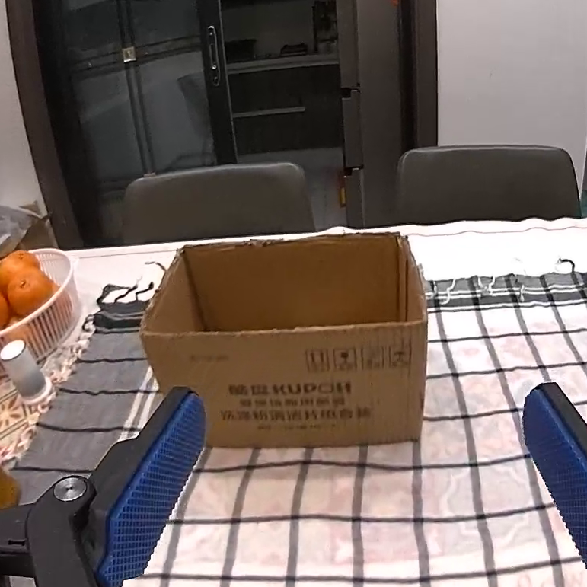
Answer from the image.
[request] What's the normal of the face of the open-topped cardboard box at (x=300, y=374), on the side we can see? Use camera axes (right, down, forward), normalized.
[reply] (-0.08, 0.58, -0.81)
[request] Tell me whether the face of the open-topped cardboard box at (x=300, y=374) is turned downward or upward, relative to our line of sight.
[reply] downward
